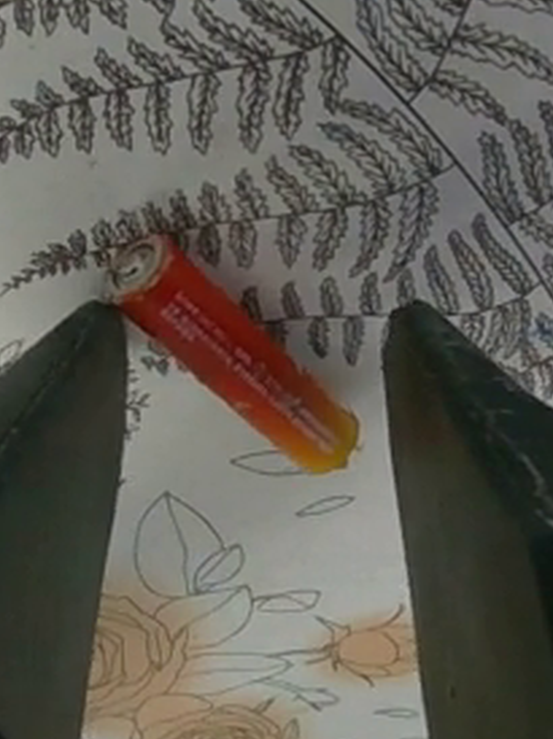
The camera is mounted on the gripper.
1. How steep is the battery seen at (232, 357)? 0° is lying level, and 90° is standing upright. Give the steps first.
Ends: left (121, 253); right (346, 462)
Axis, right to left (right, down, forward): x=-0.69, y=-0.64, z=-0.34
Up: x=0.14, y=0.70, z=-0.70
Result: 18°
